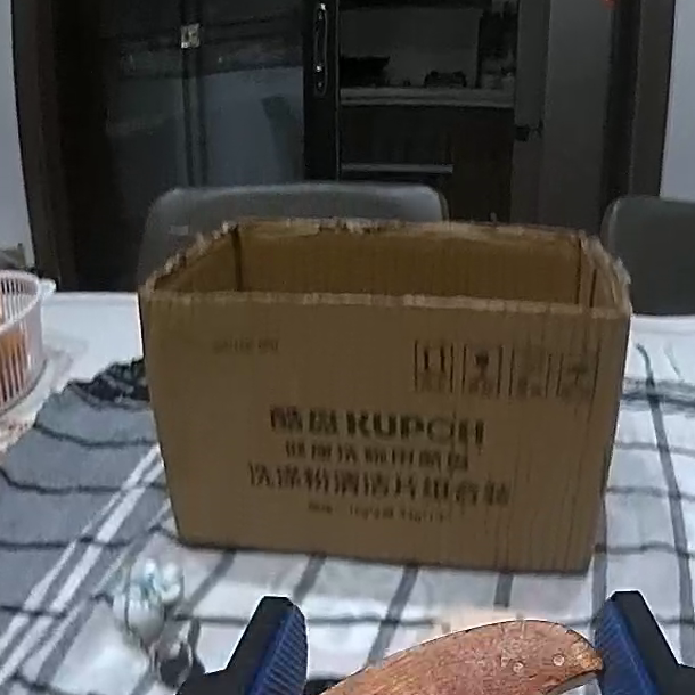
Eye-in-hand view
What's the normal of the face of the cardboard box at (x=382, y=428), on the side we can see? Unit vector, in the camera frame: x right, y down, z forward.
(-0.20, 0.42, -0.89)

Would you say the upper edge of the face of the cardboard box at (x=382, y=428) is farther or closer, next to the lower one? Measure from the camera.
closer

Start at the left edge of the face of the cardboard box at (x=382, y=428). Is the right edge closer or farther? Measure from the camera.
closer

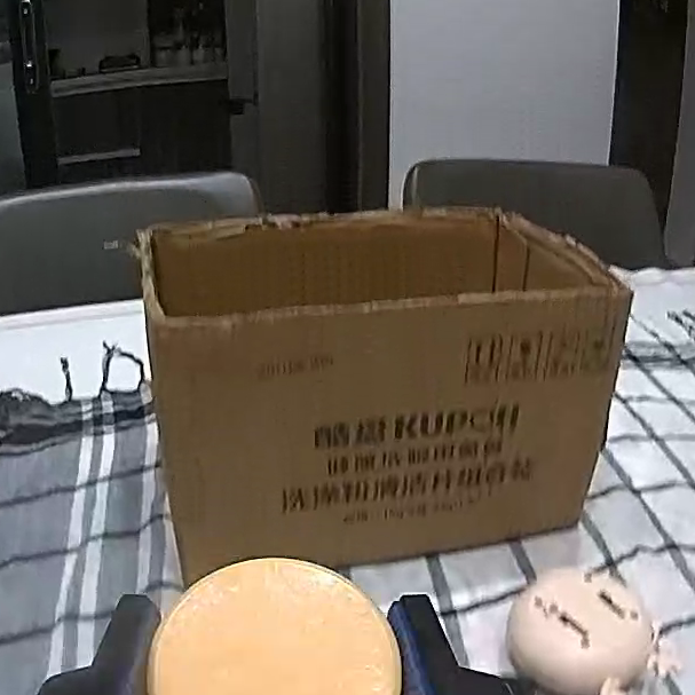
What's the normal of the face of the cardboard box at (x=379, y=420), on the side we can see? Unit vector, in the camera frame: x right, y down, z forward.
(0.26, 0.44, -0.86)

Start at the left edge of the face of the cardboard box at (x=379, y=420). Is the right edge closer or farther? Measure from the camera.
farther

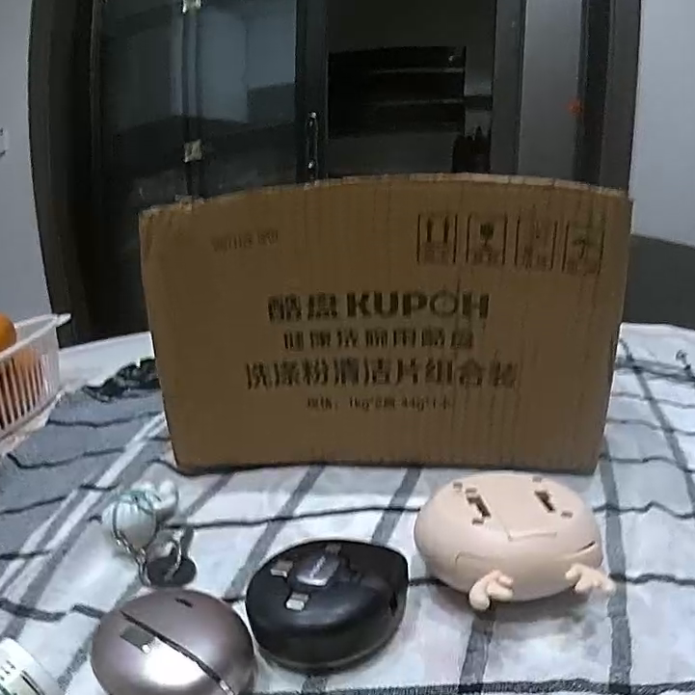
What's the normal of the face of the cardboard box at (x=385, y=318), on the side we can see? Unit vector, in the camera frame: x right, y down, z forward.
(-0.18, 0.29, -0.94)

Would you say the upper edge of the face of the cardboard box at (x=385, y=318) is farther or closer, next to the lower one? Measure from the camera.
closer

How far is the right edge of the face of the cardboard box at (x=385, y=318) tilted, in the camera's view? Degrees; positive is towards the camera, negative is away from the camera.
7

